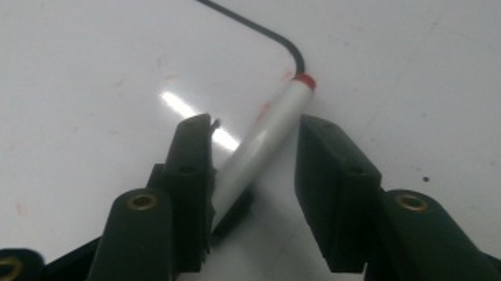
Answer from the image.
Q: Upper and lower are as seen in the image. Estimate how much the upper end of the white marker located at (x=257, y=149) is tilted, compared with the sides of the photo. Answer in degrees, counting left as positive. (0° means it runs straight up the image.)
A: -36
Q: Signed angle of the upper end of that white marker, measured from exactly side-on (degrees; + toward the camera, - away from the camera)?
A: -28
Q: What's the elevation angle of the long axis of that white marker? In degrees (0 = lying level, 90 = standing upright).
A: 2°
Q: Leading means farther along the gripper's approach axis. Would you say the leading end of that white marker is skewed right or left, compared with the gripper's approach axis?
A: right
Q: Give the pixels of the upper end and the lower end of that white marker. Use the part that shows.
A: (x=310, y=76) and (x=204, y=220)
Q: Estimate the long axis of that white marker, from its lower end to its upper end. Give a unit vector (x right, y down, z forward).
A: x=0.54, y=-0.71, z=0.46
